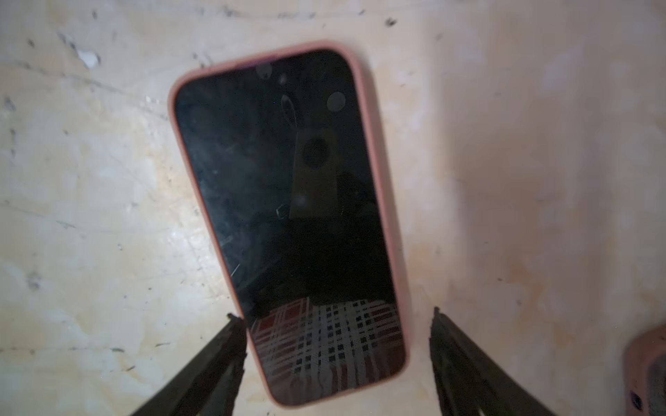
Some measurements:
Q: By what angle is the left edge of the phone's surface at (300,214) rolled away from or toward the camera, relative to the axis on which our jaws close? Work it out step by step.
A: Normal (right, down, forward): (0.06, 0.23, -0.97)
Line between the fingertips: (1.00, 0.00, -0.01)
Result: 4 degrees toward
